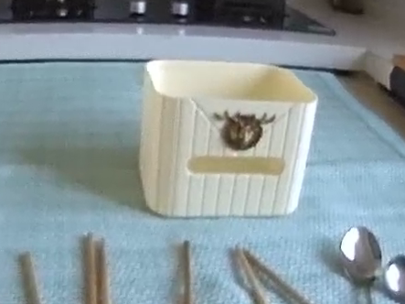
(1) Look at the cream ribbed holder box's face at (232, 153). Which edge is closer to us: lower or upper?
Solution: Upper
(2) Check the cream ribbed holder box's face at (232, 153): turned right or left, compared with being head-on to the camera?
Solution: Right
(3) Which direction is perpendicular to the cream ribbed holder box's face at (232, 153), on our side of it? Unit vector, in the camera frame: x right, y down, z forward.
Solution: x=0.19, y=0.43, z=-0.88
